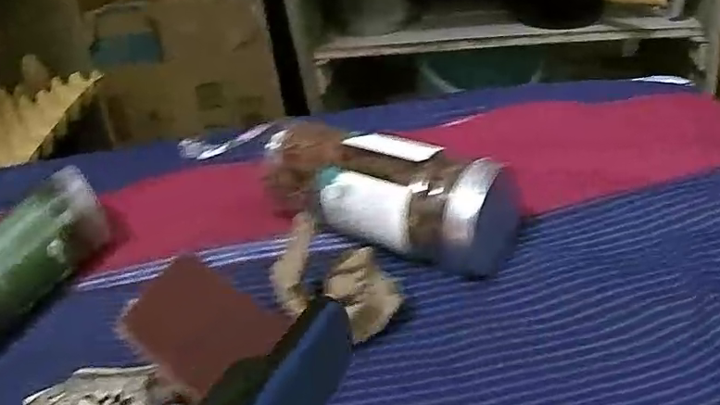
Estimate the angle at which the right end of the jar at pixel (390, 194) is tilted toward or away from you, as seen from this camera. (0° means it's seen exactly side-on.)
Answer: Toward me by 35°.
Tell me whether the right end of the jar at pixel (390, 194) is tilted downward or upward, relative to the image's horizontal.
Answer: Downward.
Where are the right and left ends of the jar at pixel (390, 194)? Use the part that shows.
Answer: (516, 233) and (265, 152)
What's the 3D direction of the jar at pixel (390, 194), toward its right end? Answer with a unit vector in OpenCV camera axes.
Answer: (0.77, 0.26, -0.58)
